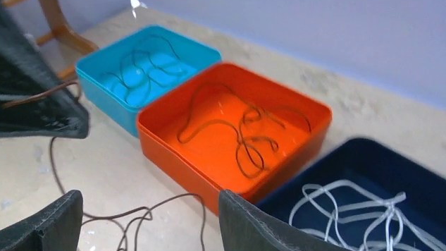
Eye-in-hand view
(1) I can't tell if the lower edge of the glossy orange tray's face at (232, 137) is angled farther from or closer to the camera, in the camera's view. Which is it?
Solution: Closer to the camera.
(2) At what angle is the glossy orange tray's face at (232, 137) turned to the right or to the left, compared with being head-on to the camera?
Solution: To the right by 4 degrees.
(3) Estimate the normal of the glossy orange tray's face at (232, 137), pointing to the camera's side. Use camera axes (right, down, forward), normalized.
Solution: [0.03, -0.73, -0.69]
